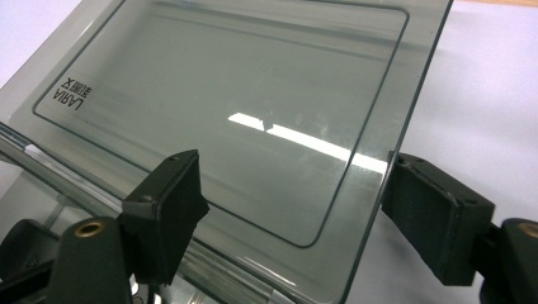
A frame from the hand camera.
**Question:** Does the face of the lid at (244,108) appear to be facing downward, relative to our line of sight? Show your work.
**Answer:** Normal (right, down, forward): x=-0.26, y=-0.39, z=-0.88
Result: nope

